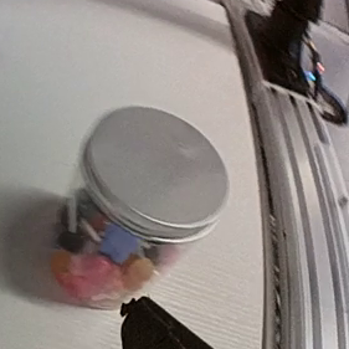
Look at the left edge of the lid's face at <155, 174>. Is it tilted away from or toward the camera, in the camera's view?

Toward the camera.

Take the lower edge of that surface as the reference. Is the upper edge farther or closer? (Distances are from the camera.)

Farther.

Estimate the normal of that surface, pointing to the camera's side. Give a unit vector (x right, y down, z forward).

(0.44, -0.57, -0.69)

